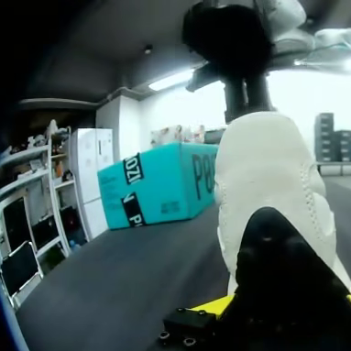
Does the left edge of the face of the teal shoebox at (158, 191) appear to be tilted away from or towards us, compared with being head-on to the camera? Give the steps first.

Normal (right, down, forward): (-0.47, 0.12, -0.87)
Result: Away from us.

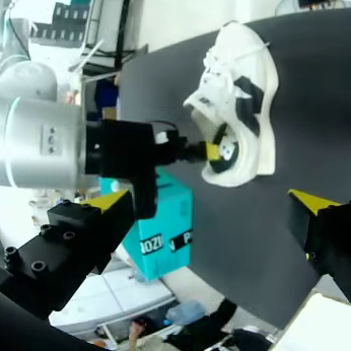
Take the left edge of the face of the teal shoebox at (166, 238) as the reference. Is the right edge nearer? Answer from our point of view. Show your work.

Normal (right, down, forward): (0.56, 0.33, -0.76)
Result: No.

